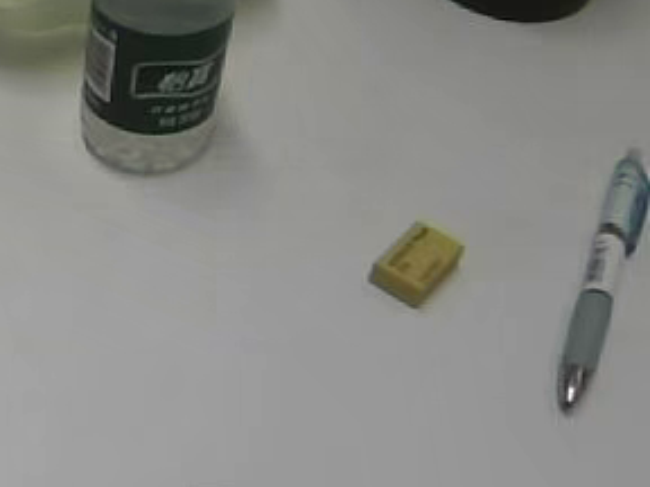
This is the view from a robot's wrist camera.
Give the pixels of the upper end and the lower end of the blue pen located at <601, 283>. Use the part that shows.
<642, 150> and <562, 411>

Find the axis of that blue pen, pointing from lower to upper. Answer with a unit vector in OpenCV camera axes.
x=0.31, y=-0.65, z=0.69

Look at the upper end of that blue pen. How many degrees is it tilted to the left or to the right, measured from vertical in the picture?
17° to the right

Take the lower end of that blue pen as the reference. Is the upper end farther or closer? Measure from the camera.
farther

